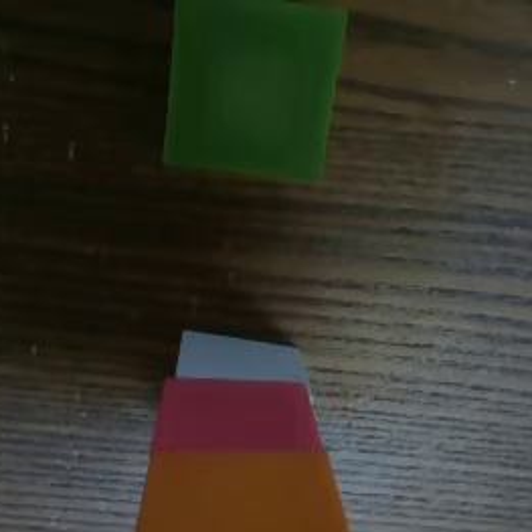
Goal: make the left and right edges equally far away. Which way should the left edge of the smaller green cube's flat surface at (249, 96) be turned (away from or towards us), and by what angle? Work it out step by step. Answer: Normal (right, down, forward): (0.05, 0.18, -0.98)
Result: turn it away from us by 2 degrees
